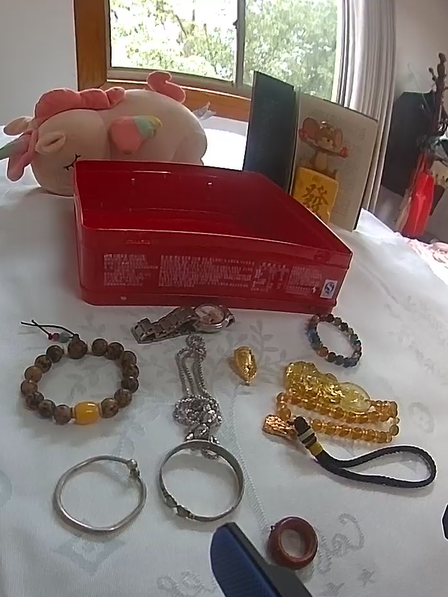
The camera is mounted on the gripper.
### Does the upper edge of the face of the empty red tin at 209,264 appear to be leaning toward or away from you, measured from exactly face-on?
toward

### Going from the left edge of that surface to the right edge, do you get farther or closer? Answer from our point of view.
farther

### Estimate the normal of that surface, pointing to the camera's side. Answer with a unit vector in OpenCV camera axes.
x=0.29, y=0.54, z=-0.79

